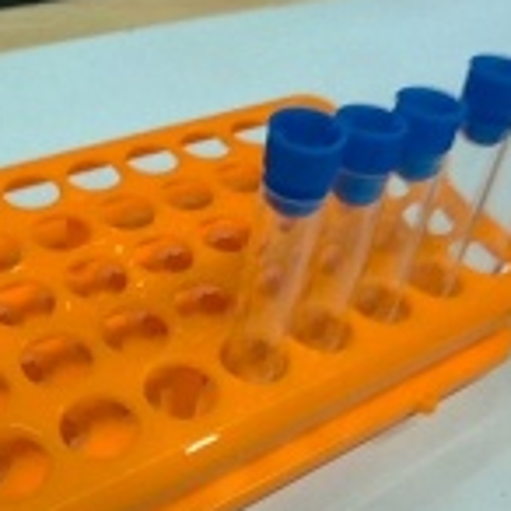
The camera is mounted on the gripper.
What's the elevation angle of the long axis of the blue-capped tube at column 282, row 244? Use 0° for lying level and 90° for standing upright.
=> 84 degrees.
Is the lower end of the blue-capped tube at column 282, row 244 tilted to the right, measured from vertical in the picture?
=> No.
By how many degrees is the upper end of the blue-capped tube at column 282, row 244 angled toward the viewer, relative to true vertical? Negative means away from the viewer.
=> 6
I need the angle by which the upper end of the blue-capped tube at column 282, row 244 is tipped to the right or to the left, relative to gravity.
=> 1 degree to the right.
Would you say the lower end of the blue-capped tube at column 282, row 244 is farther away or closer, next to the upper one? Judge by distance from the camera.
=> Farther away.
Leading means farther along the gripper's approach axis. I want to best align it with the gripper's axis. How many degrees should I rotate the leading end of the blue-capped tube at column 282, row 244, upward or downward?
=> Turn it 65 degrees upward.
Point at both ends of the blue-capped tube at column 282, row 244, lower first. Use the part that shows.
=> column 248, row 380 and column 315, row 110
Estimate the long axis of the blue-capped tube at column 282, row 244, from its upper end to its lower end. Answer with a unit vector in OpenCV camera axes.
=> (-0.15, 0.68, 0.72)
